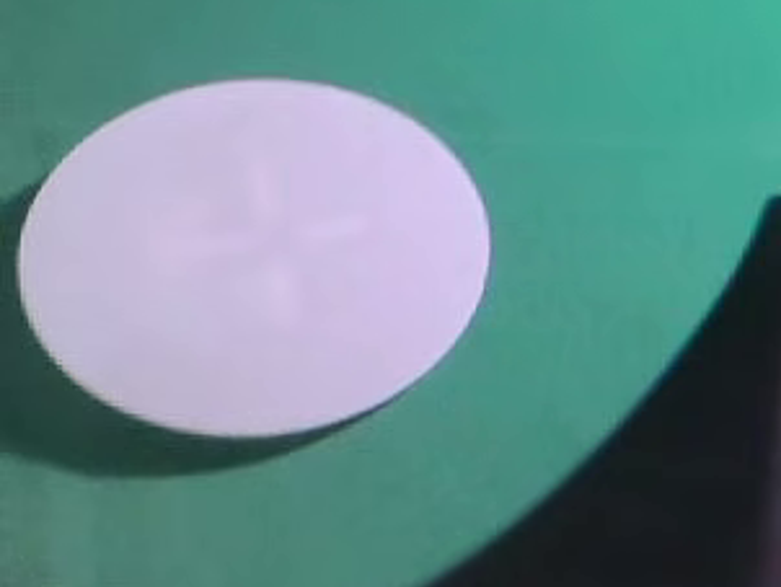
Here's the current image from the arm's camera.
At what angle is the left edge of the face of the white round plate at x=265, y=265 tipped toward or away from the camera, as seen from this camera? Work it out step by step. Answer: Normal (right, down, forward): (0.08, -0.57, -0.82)
Result: 2 degrees toward the camera.
